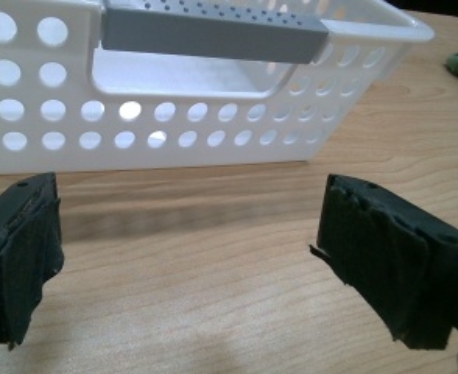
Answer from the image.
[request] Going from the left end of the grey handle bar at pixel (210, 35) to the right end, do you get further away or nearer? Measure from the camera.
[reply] Further away
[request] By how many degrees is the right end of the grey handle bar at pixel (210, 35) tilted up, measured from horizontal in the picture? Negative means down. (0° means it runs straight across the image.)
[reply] -2
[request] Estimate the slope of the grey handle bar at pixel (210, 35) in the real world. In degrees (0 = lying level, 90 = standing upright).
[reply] 4°
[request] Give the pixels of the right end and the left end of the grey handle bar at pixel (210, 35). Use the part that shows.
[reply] (327, 40) and (101, 32)
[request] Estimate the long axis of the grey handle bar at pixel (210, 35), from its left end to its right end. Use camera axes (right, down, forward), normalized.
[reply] (0.90, -0.07, 0.43)
